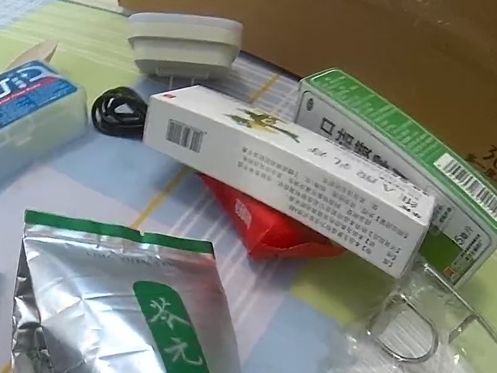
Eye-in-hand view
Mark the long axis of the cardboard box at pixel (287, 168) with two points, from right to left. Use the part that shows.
(420, 245) and (147, 106)
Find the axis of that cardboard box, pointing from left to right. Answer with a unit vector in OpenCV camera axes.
x=0.84, y=0.43, z=-0.32
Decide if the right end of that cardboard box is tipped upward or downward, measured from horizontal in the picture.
down
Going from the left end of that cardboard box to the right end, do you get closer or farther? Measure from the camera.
closer
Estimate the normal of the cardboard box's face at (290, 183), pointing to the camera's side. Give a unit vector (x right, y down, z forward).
x=-0.43, y=0.22, z=-0.87
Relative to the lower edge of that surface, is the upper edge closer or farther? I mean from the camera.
closer
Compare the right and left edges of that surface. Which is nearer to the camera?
right
